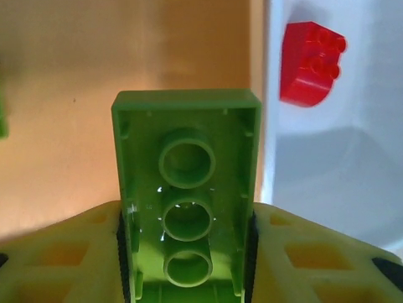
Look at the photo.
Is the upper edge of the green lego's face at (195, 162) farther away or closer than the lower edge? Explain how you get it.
Normal (right, down, forward): (0.06, 0.47, -0.88)
Result: closer
